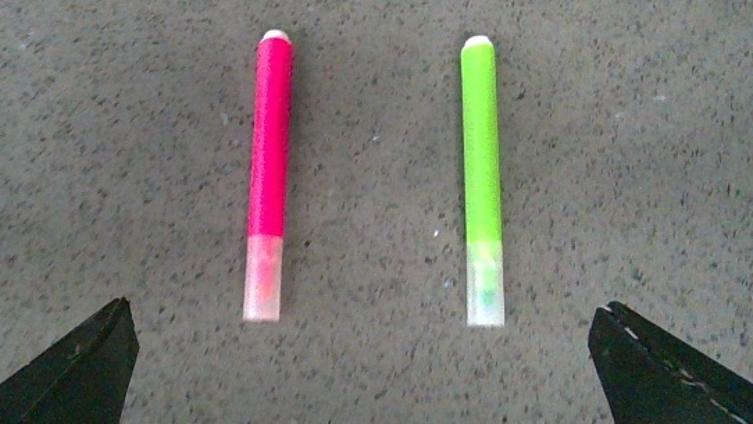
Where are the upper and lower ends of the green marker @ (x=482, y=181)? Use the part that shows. (x=477, y=36) and (x=486, y=326)
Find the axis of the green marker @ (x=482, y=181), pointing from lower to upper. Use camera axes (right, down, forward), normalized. [0.01, -0.99, 0.15]
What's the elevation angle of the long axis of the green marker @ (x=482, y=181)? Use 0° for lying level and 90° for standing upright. 2 degrees.
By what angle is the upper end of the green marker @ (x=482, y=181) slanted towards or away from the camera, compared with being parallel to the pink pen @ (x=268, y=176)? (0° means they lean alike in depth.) Towards by 2 degrees.
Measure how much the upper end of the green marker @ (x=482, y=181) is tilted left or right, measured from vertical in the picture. Left by 2 degrees.
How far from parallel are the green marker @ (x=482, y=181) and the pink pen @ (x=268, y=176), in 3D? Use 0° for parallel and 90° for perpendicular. 2 degrees.
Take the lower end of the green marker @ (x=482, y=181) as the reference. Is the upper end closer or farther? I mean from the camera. Farther.
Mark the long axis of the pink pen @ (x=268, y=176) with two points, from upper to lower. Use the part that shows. (x=277, y=31) and (x=260, y=320)
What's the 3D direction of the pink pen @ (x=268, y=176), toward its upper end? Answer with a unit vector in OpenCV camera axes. [0.02, -0.98, 0.19]
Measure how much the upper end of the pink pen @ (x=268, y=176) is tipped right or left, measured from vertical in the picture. Right by 3 degrees.
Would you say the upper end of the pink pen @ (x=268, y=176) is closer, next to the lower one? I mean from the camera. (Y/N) N
